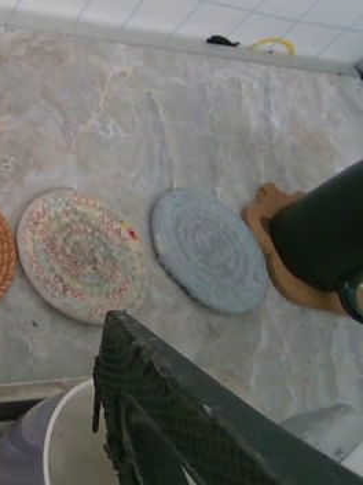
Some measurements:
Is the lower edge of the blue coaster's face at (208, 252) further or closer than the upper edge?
Closer
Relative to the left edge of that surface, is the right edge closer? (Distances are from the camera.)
No
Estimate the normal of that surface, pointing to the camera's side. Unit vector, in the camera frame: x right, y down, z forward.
x=0.60, y=-0.44, z=-0.67
